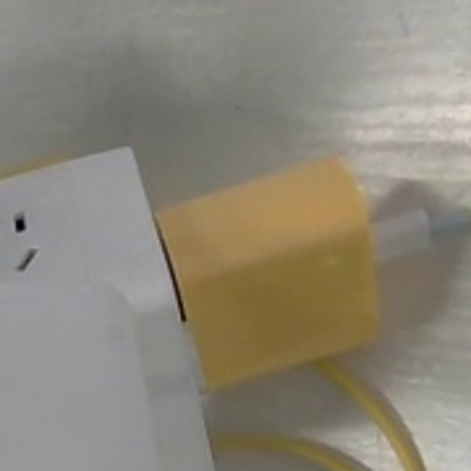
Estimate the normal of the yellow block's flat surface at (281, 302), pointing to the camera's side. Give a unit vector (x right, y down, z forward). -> [0.22, 0.51, -0.83]
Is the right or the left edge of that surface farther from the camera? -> Right.
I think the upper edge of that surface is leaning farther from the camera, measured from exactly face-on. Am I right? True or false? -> False.
